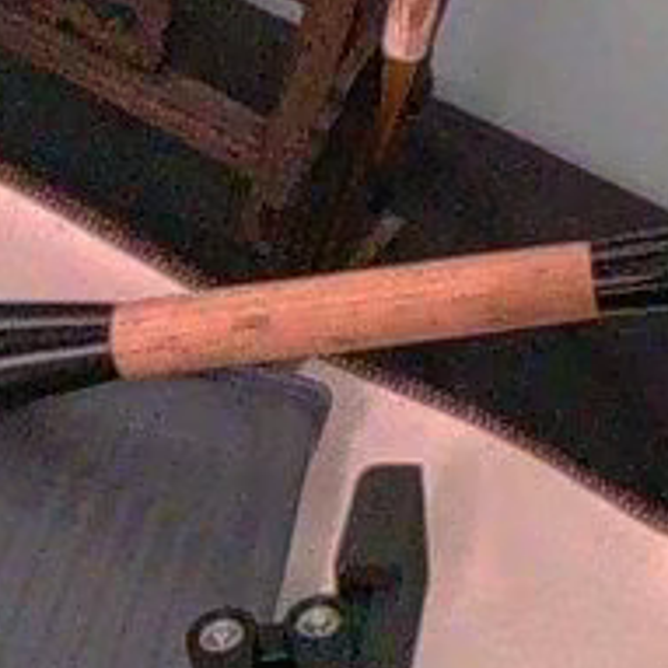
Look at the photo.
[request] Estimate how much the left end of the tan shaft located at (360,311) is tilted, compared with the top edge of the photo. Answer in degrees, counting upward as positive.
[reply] -7
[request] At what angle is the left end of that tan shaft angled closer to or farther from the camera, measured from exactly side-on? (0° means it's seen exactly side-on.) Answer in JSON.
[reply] {"direction": "farther", "degrees": 11}
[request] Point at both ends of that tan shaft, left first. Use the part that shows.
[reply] (112,342) and (593,281)
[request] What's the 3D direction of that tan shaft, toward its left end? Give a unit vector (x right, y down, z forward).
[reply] (-0.97, 0.11, 0.21)
